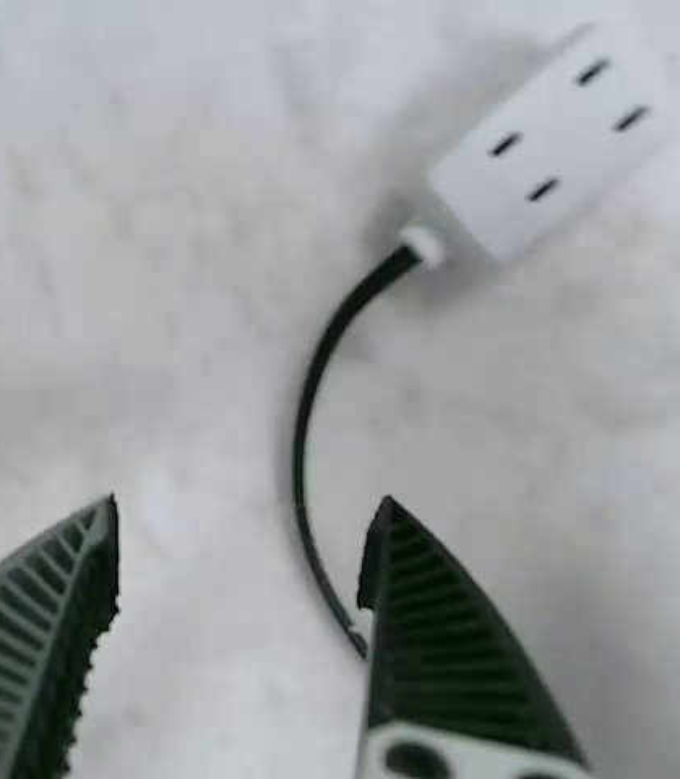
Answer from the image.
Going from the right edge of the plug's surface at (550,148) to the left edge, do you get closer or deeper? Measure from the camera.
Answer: closer
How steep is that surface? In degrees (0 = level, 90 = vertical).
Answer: 6°
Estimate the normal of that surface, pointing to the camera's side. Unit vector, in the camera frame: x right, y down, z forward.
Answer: x=0.23, y=0.29, z=-0.93
